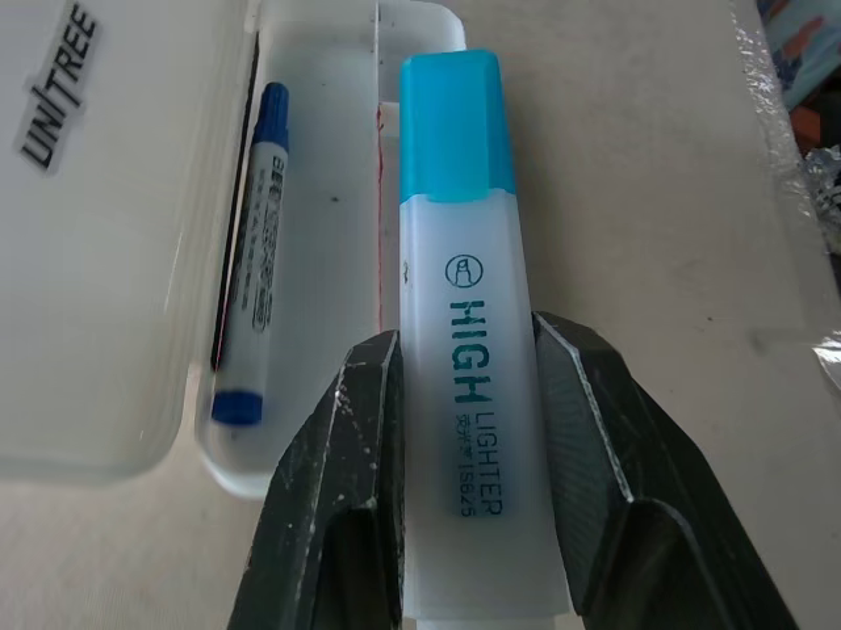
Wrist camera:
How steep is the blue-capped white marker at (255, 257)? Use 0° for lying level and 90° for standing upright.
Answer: 1 degree
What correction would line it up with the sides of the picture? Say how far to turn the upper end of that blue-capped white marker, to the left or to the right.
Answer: turn it left by 7 degrees
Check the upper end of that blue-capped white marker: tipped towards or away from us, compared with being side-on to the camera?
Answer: away
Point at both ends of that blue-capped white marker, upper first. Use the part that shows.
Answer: (277, 82) and (236, 425)
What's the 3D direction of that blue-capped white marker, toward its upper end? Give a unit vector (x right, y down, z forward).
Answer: (-0.03, -0.91, 0.41)
